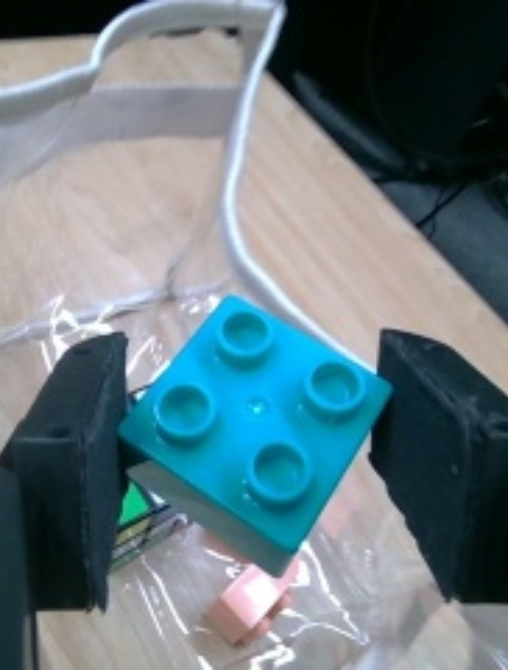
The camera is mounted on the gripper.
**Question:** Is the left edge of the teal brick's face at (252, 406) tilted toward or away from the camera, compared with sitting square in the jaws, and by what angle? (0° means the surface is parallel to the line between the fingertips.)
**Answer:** 0 degrees

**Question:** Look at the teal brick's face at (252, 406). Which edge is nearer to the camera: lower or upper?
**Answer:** the lower edge

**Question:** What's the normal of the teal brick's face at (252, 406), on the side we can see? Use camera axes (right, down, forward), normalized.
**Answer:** (0.09, -0.49, -0.87)

